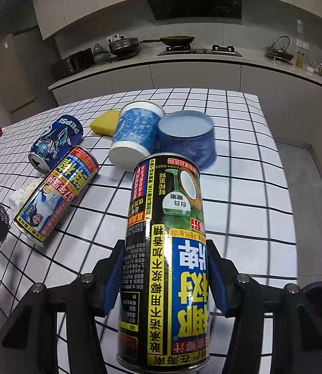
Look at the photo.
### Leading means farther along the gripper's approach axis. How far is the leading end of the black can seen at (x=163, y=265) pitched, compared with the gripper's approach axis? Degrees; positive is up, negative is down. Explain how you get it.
Ends: upper (x=165, y=153); lower (x=161, y=373)
Axis, lower to upper (right, down, forward): [0.03, -0.83, 0.56]
Fingers: [0.01, -0.19, 0.98]
Result: 45

